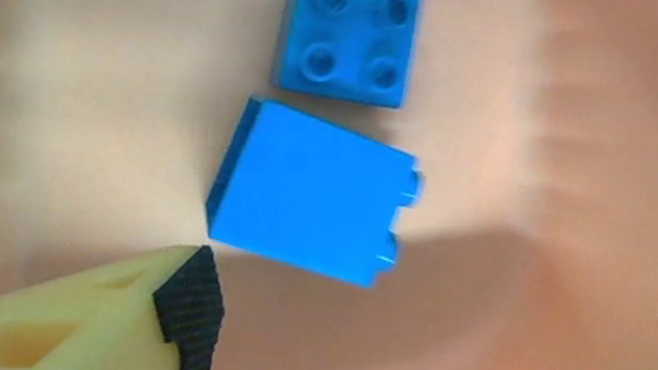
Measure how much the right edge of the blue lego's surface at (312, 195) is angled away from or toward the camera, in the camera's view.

away by 10 degrees

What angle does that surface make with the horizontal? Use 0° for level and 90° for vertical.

2 degrees

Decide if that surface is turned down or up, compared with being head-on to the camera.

down

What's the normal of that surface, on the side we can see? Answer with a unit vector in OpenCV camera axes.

[0.19, 0.16, -0.97]

